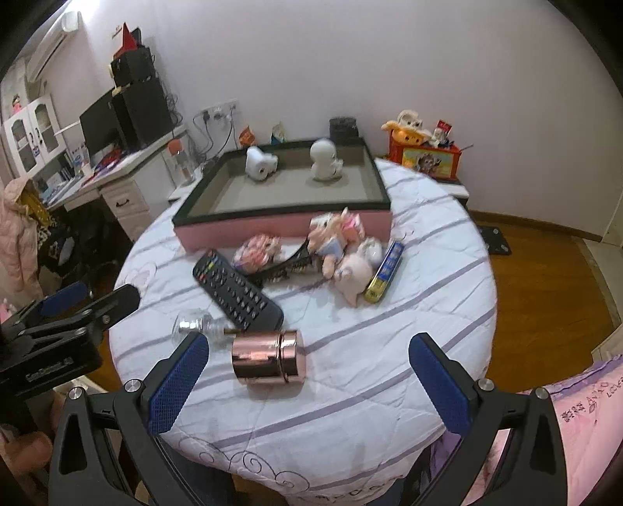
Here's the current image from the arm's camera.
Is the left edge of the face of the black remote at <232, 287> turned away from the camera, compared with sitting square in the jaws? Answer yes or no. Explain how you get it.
Normal (right, down, forward): (-0.31, -0.49, -0.81)
Line between the fingertips: (1.00, 0.00, 0.02)
Result: yes

